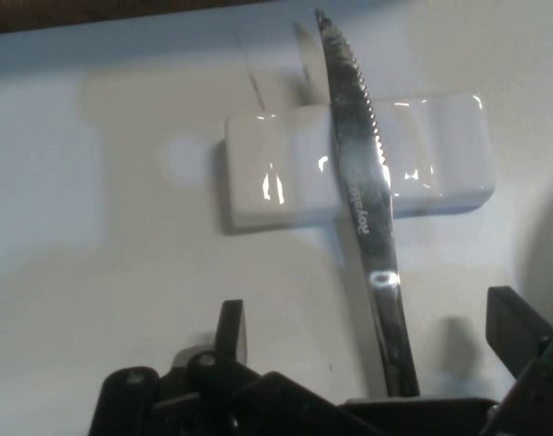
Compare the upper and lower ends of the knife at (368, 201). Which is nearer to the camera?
lower
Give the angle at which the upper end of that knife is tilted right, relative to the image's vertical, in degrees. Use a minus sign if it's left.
-10
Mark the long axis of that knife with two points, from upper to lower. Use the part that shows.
(334, 6) and (404, 396)
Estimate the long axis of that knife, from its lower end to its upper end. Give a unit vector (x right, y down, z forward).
[-0.15, -0.98, 0.14]
